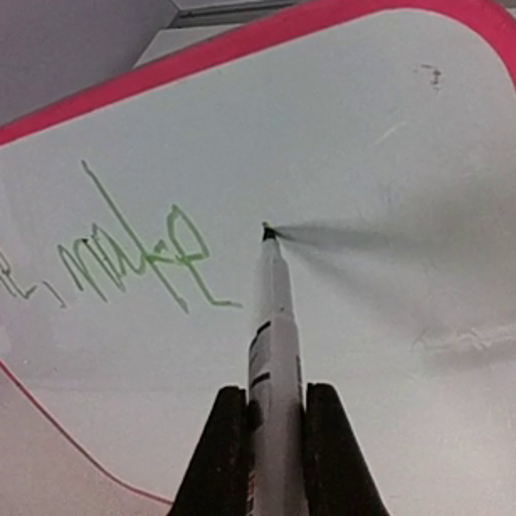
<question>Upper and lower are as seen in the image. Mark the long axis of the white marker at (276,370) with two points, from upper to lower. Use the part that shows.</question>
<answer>(273,225) and (280,515)</answer>
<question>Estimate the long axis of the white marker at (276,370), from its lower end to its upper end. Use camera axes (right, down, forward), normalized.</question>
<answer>x=0.02, y=-0.41, z=0.91</answer>
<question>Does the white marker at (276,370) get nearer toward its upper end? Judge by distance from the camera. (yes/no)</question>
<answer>no</answer>
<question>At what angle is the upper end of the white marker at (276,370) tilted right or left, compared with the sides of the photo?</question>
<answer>2 degrees left</answer>
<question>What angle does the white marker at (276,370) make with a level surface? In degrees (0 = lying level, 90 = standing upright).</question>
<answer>28 degrees</answer>
